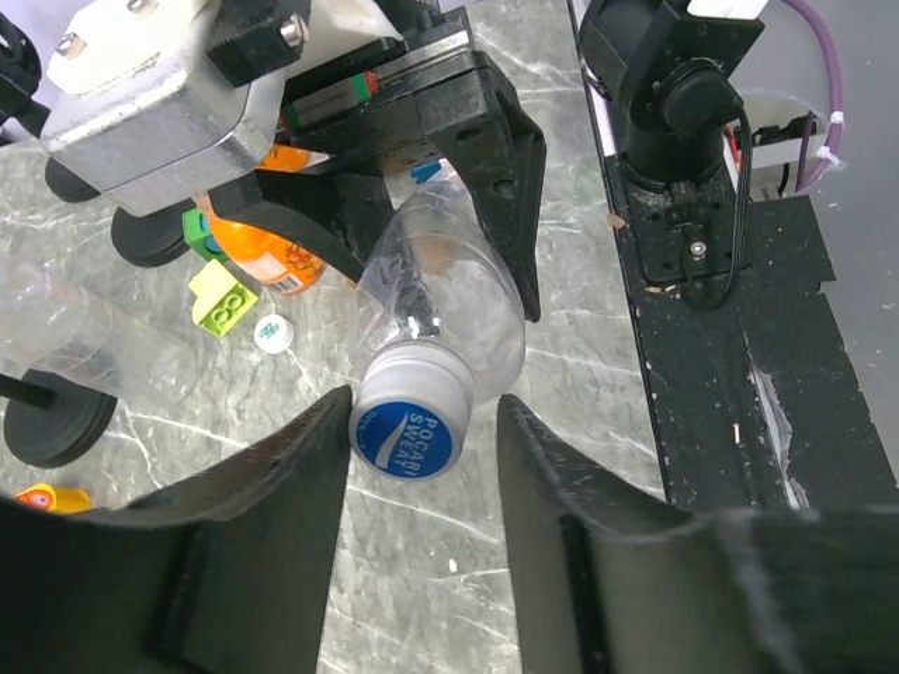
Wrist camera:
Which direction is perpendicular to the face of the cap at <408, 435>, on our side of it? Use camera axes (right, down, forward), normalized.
x=-0.15, y=0.42, z=-0.89
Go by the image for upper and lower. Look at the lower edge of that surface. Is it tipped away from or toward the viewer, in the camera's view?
Away from the viewer.
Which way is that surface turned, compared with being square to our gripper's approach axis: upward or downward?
Upward.
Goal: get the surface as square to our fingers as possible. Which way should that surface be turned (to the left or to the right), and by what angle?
Turn it to the right by 9 degrees.
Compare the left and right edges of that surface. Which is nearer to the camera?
The right edge.
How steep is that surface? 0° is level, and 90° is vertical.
48 degrees.
